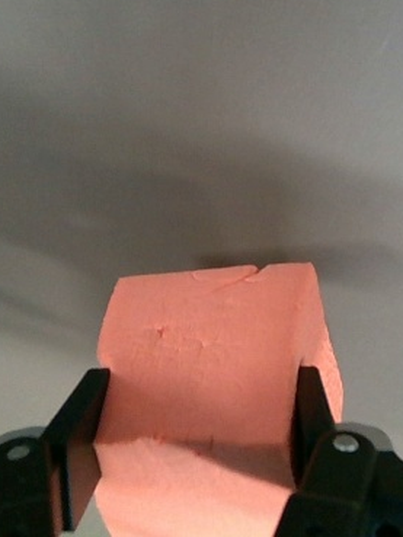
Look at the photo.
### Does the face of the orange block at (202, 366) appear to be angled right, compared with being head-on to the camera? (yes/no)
No

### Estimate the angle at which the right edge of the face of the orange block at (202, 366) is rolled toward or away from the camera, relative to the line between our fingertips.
13 degrees toward

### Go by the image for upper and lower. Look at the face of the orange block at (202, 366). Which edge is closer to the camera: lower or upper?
Lower

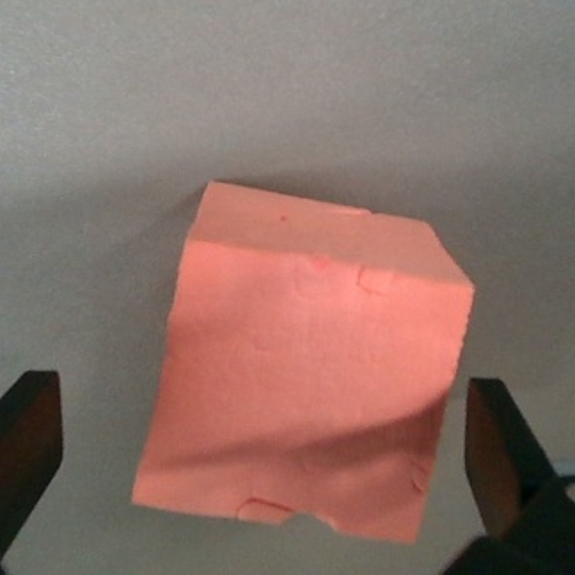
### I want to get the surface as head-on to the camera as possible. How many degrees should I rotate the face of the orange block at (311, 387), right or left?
Turn it 2 degrees left

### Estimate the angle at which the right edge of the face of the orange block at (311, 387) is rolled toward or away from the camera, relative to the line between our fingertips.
2 degrees away

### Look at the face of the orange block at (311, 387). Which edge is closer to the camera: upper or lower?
Upper

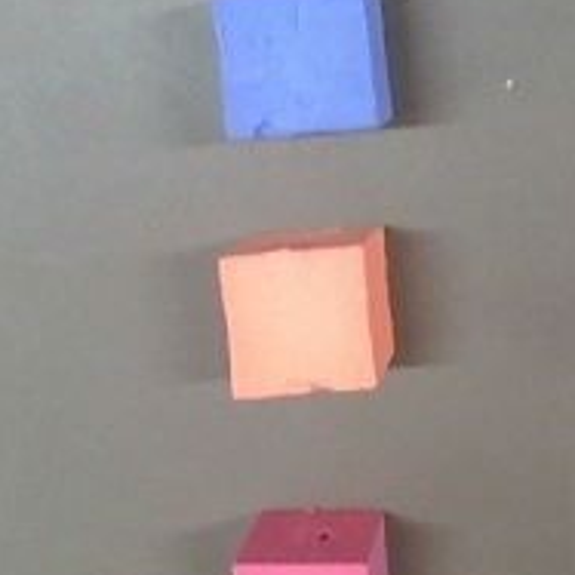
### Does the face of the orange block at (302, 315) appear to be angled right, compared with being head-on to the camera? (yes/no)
No

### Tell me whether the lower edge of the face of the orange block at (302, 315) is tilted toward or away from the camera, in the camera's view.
Away

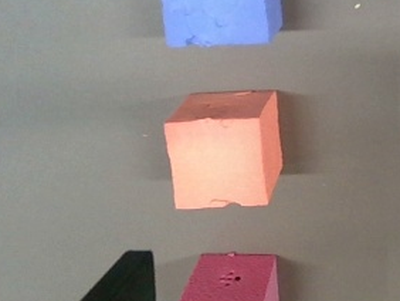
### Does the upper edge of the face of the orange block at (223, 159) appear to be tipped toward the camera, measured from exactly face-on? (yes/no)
Yes

